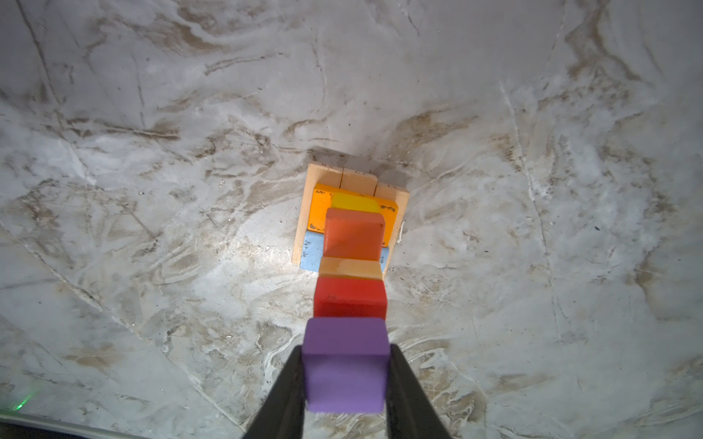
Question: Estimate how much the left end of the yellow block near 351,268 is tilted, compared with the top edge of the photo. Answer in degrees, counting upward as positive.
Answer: 5

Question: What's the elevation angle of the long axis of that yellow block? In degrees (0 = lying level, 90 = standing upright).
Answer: 1 degree

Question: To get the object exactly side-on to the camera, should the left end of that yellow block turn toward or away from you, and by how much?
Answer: turn it away from me by 2 degrees

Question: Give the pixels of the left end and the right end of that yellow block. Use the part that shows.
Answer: 319,266 and 383,271

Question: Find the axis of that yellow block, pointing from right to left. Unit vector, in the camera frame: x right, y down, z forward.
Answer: x=-1.00, y=-0.08, z=-0.02

